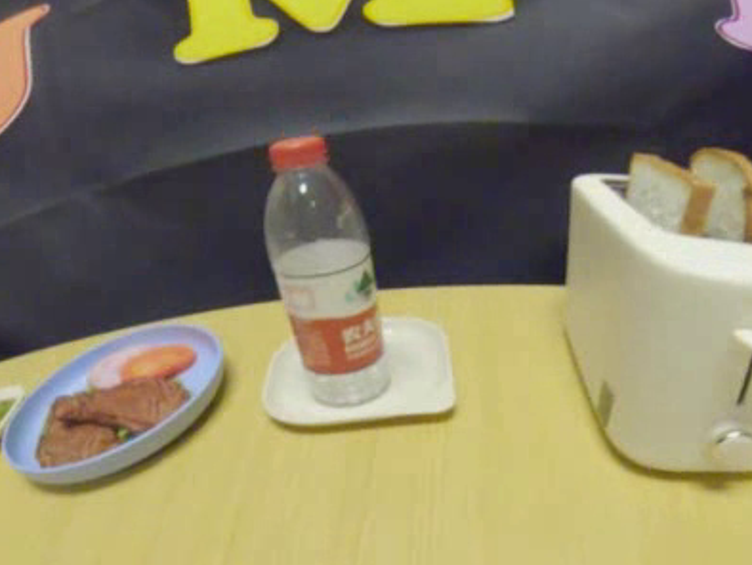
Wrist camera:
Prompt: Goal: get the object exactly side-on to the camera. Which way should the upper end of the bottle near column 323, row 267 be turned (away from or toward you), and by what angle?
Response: Turn it 20° away from me

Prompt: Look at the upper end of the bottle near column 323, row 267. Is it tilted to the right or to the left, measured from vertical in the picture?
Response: Left

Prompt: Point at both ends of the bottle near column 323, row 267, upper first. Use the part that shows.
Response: column 295, row 136 and column 354, row 405

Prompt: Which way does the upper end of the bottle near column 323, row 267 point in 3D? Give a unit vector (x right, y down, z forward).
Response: (-0.13, -0.92, -0.36)

